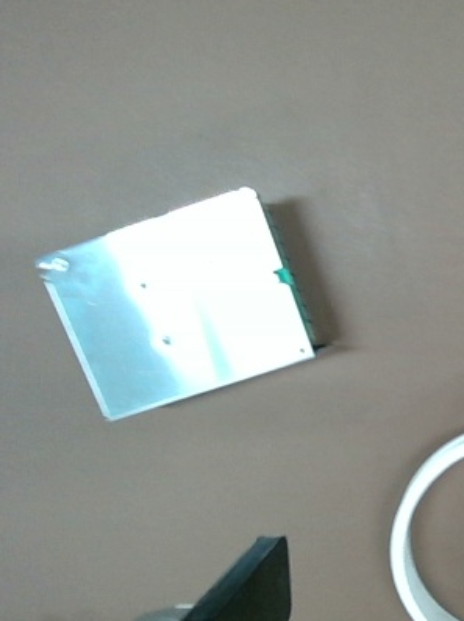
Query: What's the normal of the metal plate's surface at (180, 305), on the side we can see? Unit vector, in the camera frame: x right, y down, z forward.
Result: (-0.40, 0.13, -0.91)
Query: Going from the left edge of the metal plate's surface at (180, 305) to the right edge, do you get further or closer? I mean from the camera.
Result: closer
